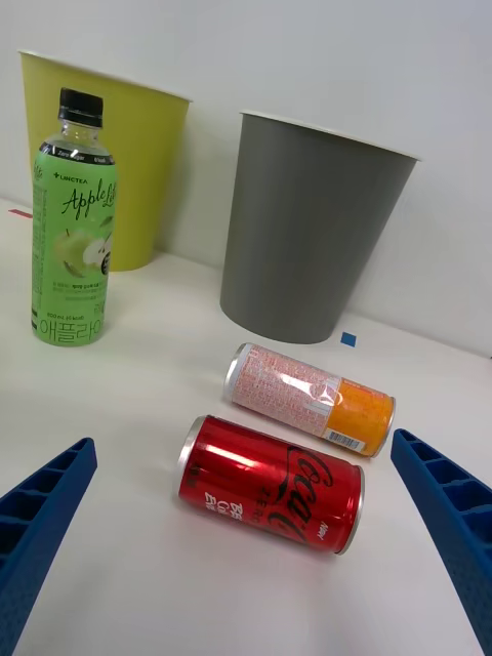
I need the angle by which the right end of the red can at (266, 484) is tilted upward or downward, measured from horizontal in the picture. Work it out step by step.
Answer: Ends: right (359, 518); left (181, 452)
Result: downward by 20 degrees
